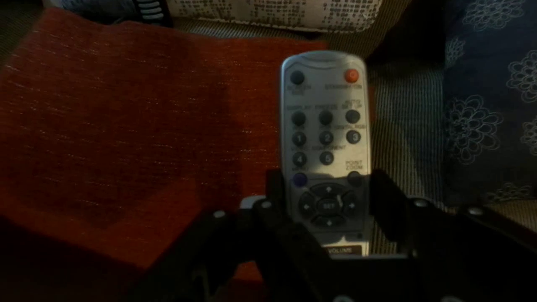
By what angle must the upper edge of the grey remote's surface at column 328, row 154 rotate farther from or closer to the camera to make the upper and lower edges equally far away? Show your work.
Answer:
Normal (right, down, forward): [0.01, -0.02, -1.00]
Result: 0 degrees
